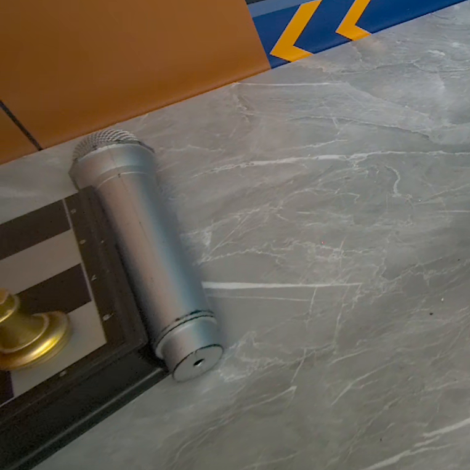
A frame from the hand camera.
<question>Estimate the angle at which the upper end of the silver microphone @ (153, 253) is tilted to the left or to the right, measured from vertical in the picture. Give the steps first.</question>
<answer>Ends: upper (104, 129); lower (201, 374)
Result: To the left by 21°</answer>
